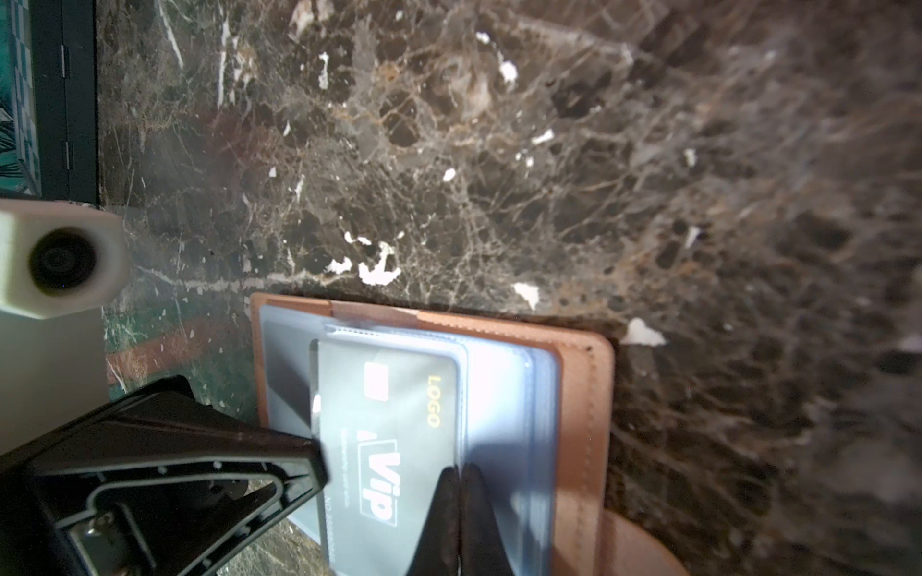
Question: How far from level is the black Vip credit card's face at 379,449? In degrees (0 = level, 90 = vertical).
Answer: 7 degrees

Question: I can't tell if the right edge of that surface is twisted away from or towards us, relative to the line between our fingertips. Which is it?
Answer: towards

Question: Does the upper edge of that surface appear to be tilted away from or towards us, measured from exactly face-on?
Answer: towards

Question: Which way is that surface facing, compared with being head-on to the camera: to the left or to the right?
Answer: left

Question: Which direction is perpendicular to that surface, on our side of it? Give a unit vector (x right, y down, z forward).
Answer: (-0.42, 0.07, -0.90)

